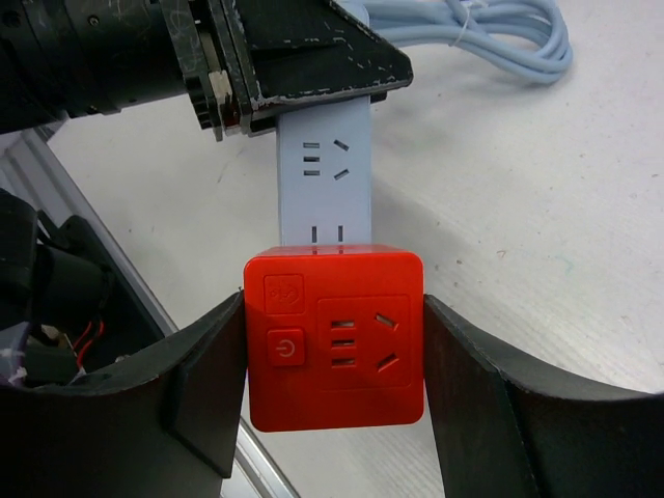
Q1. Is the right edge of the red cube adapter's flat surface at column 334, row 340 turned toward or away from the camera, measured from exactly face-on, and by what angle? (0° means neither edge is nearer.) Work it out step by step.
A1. Normal (right, down, forward): [0.02, -0.01, -1.00]
Result: 2 degrees away from the camera

